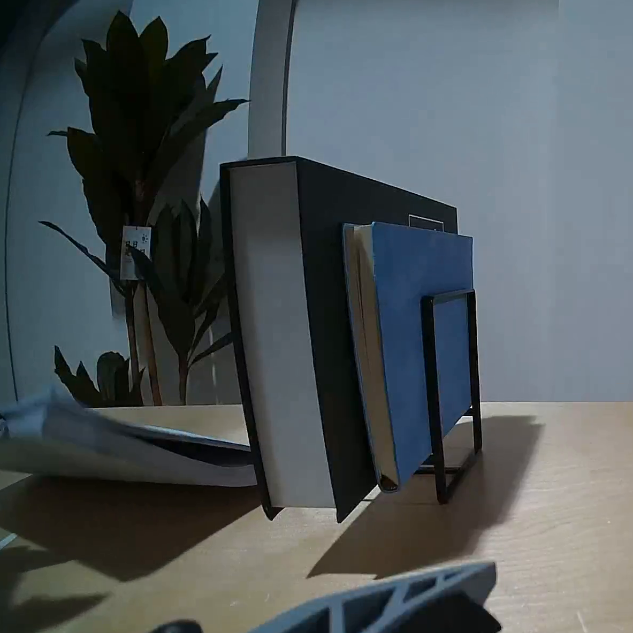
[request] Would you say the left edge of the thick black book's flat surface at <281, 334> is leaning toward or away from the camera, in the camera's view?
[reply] Away
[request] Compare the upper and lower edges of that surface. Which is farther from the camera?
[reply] Lower
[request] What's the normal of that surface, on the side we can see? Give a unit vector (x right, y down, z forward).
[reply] (-0.43, 0.09, -0.90)
